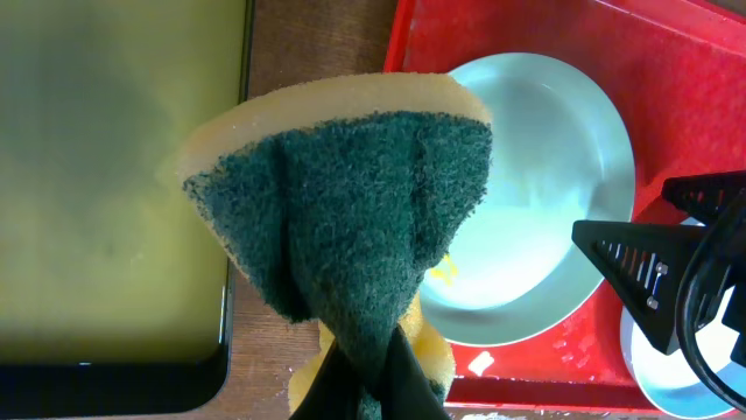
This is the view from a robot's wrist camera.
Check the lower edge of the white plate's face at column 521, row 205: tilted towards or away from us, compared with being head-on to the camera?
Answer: Away
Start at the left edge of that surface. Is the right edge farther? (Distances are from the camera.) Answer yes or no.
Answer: Yes
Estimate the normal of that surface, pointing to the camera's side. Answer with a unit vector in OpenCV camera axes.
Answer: x=0.20, y=0.20, z=-0.96
